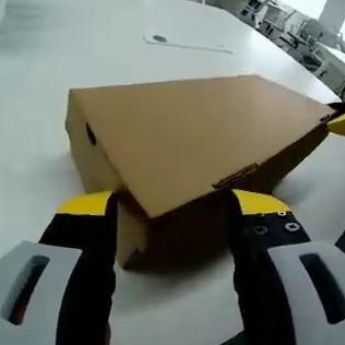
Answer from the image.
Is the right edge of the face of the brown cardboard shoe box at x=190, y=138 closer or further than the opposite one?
Further
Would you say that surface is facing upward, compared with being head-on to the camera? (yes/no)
Yes
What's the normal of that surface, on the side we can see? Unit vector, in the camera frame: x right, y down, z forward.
x=0.17, y=-0.71, z=-0.68
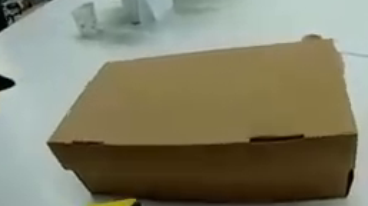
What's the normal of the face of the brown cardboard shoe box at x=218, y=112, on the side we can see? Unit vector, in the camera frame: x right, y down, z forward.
x=-0.29, y=-0.78, z=-0.56
